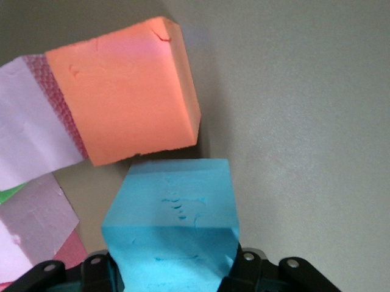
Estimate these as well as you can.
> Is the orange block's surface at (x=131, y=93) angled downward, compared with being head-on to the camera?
Yes
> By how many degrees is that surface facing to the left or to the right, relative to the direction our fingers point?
To the left by 3 degrees
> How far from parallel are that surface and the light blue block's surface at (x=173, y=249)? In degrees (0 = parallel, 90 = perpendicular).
1 degree
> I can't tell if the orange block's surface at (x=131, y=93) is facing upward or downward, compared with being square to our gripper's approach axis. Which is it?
Downward
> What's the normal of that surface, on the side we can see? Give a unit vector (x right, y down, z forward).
[-0.05, 0.38, -0.92]
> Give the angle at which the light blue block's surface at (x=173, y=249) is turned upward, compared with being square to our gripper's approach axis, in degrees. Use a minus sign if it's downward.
-17
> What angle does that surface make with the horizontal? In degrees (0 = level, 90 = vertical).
2 degrees
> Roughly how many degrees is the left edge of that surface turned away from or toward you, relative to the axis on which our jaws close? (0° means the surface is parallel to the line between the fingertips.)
Away from me by 3 degrees
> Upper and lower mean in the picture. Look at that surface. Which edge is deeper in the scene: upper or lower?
The lower edge
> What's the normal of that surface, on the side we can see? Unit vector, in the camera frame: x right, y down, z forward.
[-0.04, 0.40, -0.92]
